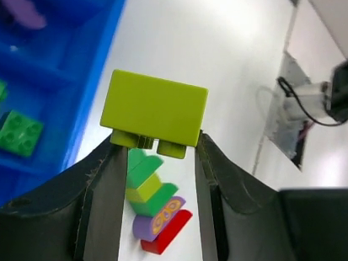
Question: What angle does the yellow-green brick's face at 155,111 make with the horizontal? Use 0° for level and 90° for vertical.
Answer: 48°

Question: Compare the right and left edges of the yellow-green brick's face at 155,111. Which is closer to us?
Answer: the right edge

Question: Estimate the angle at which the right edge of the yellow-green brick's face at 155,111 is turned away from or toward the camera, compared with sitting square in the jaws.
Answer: toward the camera by 5°

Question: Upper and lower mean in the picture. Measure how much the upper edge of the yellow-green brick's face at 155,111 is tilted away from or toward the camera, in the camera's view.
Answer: 0°

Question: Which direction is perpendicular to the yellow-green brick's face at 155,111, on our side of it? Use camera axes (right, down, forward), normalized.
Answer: x=-0.09, y=0.05, z=-1.00

